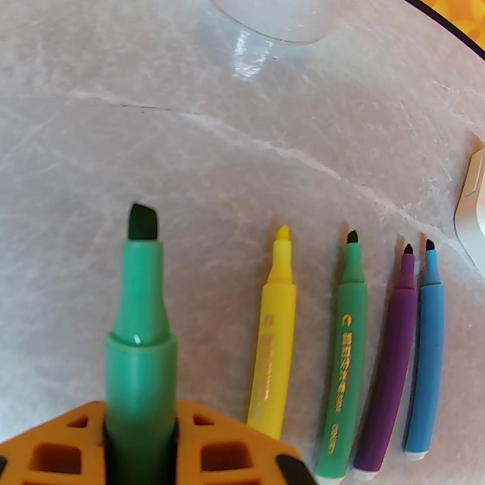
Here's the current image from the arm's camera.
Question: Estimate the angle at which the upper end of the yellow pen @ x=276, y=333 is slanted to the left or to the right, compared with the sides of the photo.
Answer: 5° right

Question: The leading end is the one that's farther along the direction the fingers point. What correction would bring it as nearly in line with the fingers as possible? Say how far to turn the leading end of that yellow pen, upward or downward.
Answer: Turn it 42° down

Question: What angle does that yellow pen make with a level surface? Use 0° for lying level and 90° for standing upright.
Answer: 4°

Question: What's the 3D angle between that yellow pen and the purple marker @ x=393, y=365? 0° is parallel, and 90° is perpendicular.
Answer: 9°

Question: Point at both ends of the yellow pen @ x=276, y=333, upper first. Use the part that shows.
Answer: x=281, y=225 and x=263, y=438

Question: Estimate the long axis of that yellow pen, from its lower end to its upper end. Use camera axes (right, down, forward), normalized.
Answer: (0.04, -0.95, 0.32)

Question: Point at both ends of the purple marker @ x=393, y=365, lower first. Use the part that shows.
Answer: x=359, y=480 and x=408, y=244

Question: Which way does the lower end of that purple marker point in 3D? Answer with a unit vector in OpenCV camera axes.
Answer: (-0.20, 0.92, -0.33)

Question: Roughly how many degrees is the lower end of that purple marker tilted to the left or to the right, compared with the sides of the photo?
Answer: 12° left

